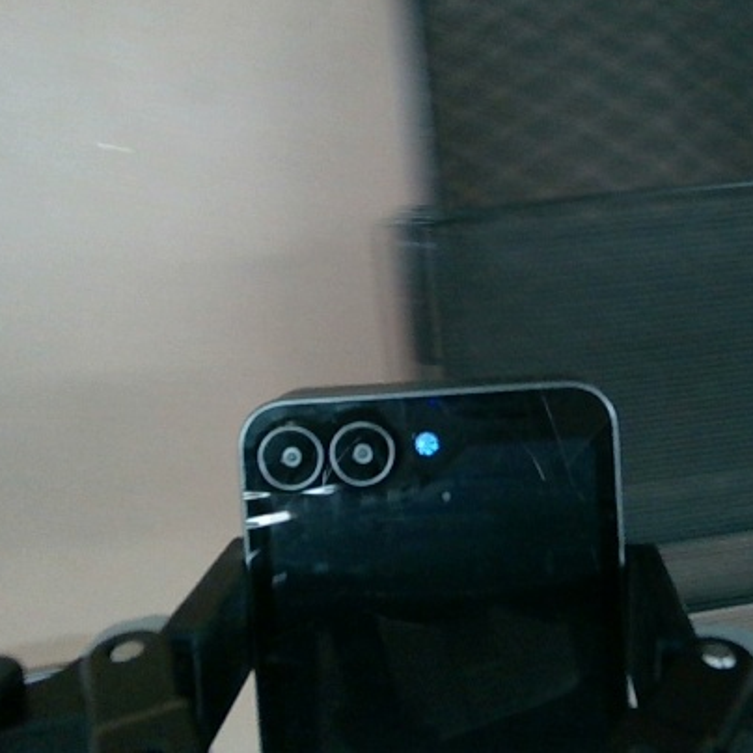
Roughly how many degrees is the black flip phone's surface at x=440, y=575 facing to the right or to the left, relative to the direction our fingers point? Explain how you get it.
Normal (right, down, forward): [-0.10, 0.14, -0.98]
Fingers: [0.15, -0.21, 0.97]
Result: 3 degrees right.
